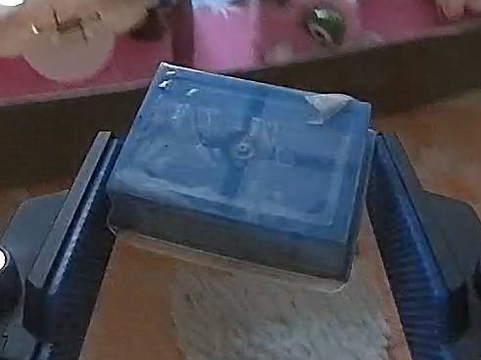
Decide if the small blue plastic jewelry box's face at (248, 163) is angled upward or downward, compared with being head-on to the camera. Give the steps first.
Normal (right, down, forward): [0.01, -0.47, -0.88]
Result: upward
